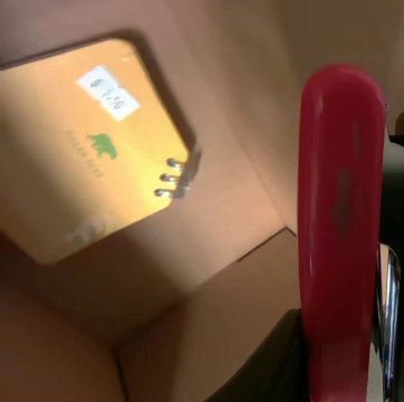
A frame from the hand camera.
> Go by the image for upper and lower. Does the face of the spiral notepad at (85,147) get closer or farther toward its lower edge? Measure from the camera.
Farther.
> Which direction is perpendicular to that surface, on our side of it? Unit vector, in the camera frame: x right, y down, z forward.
[0.25, 0.43, -0.87]
